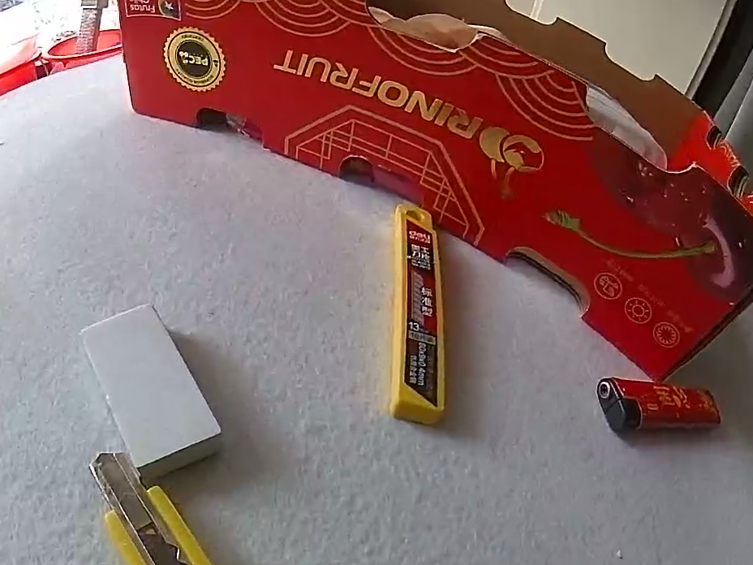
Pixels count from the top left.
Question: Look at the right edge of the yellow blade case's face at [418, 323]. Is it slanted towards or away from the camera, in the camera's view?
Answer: Away

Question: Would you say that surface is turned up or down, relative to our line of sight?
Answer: Up

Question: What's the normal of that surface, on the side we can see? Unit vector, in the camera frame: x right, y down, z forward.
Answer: [0.25, -0.71, -0.66]

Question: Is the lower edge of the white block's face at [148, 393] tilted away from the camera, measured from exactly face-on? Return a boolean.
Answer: False

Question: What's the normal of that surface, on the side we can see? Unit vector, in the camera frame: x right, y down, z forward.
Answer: [0.23, -0.72, -0.66]

